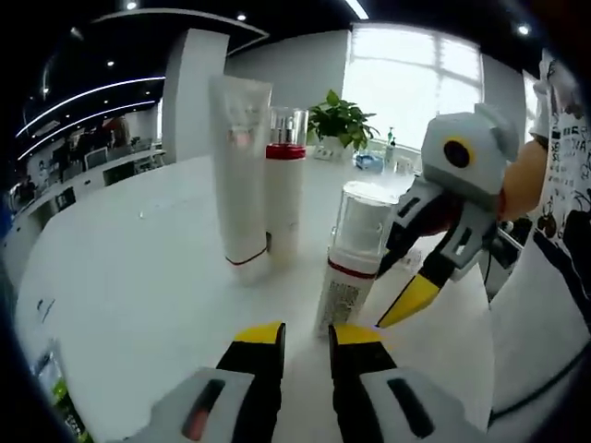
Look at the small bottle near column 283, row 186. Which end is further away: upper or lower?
The lower end
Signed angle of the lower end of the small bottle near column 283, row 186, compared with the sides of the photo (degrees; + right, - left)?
-2
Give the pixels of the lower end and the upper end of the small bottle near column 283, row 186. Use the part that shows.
column 282, row 266 and column 287, row 107
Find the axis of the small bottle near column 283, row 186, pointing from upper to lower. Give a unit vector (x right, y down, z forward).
[-0.04, 0.90, 0.43]
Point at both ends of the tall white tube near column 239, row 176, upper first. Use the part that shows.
column 242, row 75 and column 249, row 279
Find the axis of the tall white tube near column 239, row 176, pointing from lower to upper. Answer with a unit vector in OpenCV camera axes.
[0.04, -0.90, -0.43]
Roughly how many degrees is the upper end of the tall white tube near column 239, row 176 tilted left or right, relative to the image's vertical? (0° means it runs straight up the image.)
Left by 2 degrees
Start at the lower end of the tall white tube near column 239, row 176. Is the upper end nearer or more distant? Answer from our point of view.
Nearer
